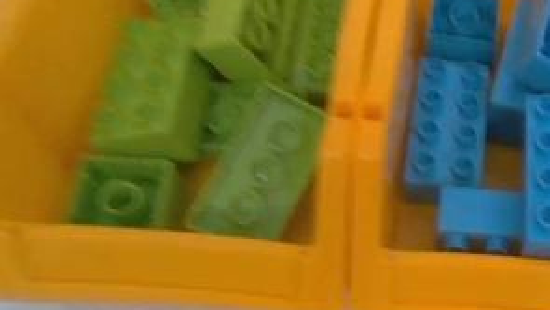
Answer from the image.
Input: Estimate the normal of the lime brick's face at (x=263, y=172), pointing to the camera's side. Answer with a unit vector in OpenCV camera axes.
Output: x=0.10, y=-0.36, z=-0.93
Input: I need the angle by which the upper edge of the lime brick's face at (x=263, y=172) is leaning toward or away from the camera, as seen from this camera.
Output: away by 20°
